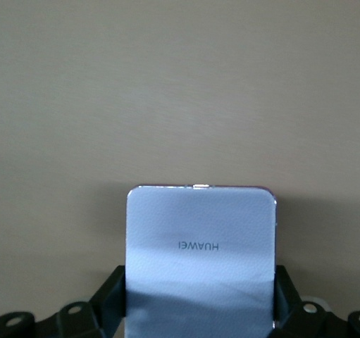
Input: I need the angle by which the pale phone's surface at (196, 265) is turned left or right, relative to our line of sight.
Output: left by 7°
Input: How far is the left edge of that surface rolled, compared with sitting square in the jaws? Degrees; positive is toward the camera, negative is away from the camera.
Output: -2
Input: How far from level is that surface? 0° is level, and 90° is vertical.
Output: 5°
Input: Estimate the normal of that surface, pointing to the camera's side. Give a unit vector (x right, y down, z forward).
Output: [-0.18, -0.03, -0.98]
